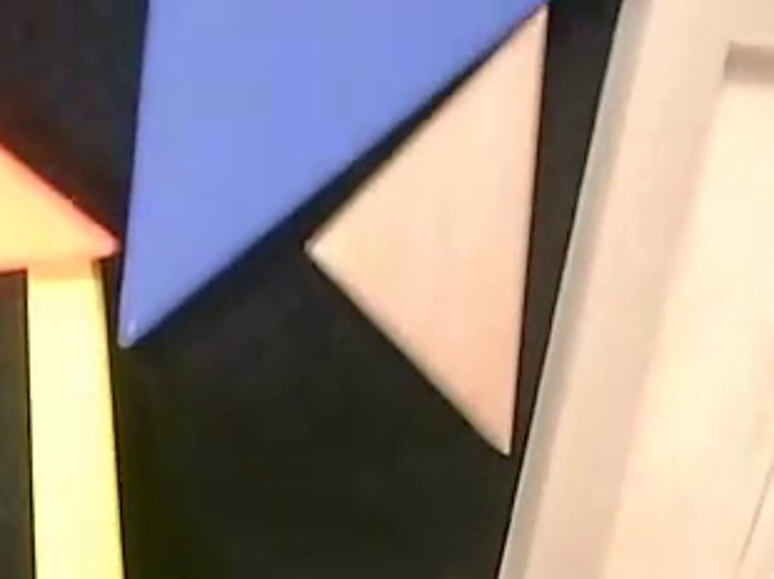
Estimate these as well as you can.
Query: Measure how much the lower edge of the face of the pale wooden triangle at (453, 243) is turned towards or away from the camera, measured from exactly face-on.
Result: Away from the camera by 5°
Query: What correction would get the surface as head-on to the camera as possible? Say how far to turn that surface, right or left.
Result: Turn it left by 16°
